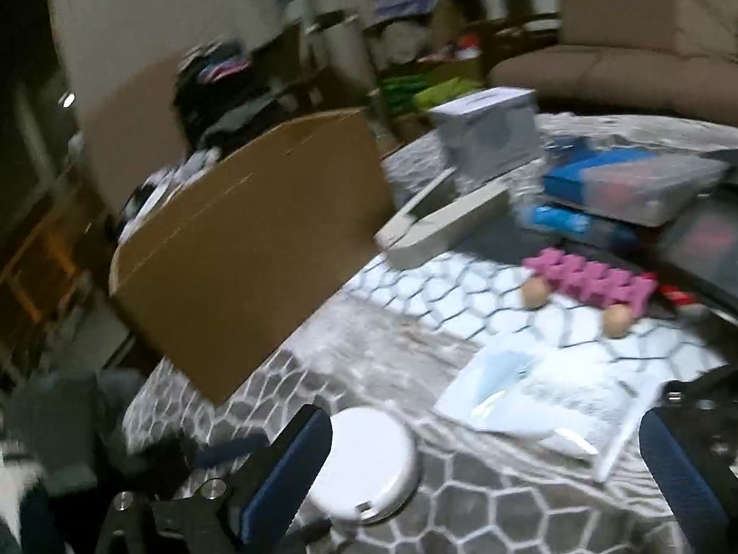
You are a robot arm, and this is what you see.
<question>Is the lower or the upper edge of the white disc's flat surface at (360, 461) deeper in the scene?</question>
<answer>the upper edge</answer>
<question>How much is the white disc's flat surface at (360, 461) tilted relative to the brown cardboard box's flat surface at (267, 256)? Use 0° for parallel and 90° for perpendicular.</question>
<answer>87°</answer>
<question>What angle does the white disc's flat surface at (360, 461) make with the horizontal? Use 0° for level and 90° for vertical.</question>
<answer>3°</answer>
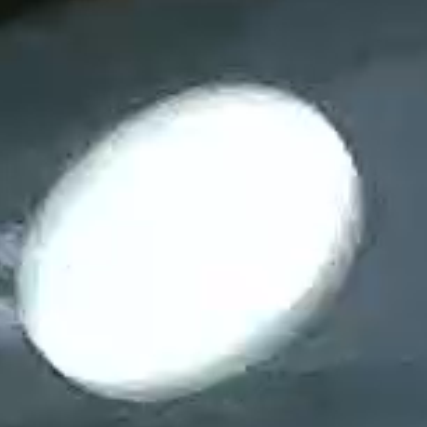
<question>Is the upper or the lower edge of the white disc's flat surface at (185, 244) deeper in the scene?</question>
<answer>the upper edge</answer>
